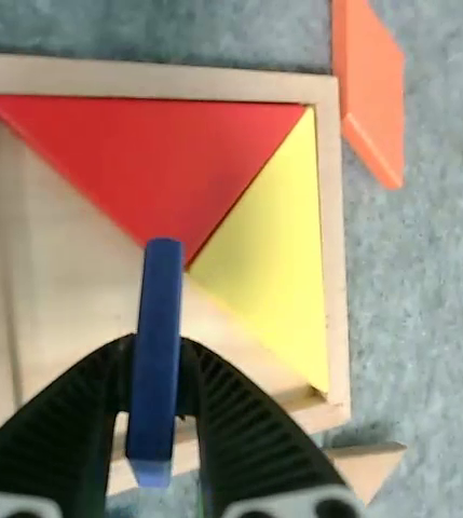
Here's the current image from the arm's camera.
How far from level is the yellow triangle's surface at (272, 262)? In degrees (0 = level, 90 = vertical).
1°

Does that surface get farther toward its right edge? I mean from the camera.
yes

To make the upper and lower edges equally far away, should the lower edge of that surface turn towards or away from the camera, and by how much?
turn it towards the camera by 3°

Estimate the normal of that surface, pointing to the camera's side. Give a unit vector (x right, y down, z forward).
[0.50, 0.04, -0.86]

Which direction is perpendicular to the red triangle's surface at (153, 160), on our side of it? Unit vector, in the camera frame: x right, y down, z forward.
[0.48, 0.03, -0.88]

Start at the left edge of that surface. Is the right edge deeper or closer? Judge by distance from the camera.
deeper

